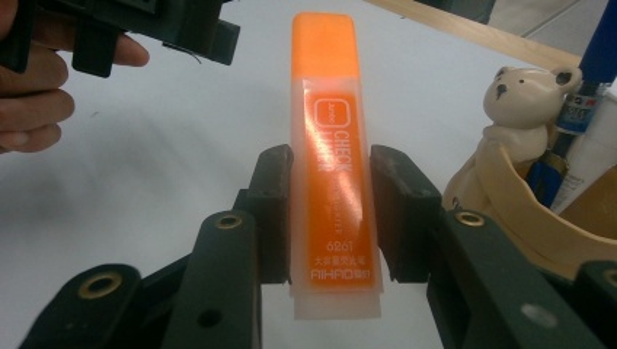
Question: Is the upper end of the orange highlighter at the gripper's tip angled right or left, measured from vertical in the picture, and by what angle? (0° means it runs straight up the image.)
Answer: 3 degrees left

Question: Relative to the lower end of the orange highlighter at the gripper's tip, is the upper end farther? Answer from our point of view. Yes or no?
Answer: yes

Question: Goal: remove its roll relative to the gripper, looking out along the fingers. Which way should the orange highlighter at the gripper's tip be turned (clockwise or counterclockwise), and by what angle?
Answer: turn it 2 degrees clockwise

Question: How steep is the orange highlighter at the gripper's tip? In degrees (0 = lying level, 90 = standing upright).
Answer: 24 degrees

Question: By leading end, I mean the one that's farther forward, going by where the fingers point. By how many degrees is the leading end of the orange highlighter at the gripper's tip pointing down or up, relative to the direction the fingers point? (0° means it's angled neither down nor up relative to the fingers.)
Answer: 55 degrees up

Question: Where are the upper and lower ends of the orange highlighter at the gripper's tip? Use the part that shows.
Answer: [324, 10] and [339, 318]

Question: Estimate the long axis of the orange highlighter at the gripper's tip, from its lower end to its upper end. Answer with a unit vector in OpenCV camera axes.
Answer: x=-0.02, y=-0.95, z=0.30

